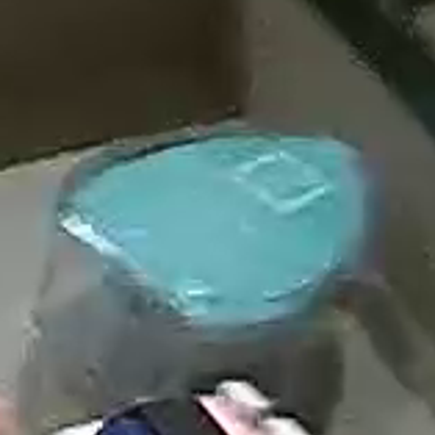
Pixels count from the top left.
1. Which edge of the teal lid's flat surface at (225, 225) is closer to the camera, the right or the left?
left
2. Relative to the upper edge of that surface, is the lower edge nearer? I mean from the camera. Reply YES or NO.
YES
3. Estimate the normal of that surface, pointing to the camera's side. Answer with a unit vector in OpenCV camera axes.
[0.22, -0.77, -0.59]
